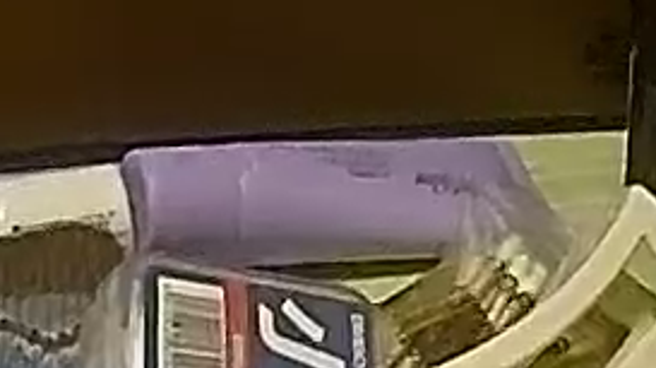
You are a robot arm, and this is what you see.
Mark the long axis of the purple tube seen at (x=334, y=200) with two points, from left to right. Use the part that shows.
(x=125, y=213) and (x=543, y=191)

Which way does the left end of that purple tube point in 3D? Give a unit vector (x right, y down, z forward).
[-0.91, 0.05, -0.42]

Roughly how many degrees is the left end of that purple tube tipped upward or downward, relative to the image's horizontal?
3 degrees downward.

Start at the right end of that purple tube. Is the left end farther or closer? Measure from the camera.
Closer.

